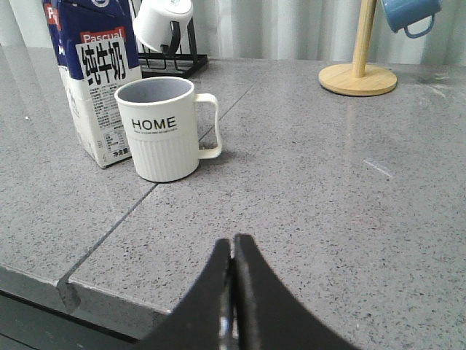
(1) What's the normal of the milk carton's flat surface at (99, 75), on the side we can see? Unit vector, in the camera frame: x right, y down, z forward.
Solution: [0.59, 0.39, -0.71]
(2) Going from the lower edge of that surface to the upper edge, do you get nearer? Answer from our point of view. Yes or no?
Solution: Yes
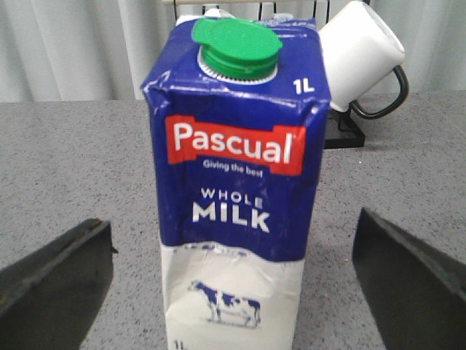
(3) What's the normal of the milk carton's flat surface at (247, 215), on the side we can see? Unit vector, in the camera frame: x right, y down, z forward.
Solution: [-0.22, 0.50, -0.84]
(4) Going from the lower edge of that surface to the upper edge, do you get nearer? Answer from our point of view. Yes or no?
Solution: Yes
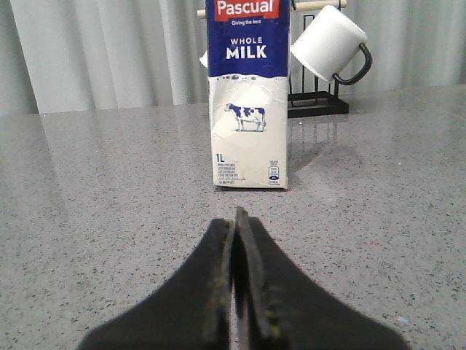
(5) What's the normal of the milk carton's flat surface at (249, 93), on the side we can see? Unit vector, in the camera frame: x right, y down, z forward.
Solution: [-0.22, 0.35, -0.91]
